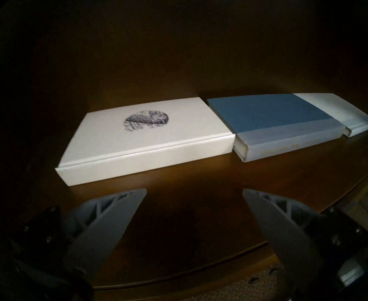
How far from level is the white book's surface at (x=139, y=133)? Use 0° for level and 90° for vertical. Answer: 1°
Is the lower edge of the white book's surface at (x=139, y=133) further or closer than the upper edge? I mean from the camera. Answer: closer
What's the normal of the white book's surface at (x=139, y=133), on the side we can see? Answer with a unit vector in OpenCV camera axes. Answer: x=-0.04, y=-0.76, z=-0.65
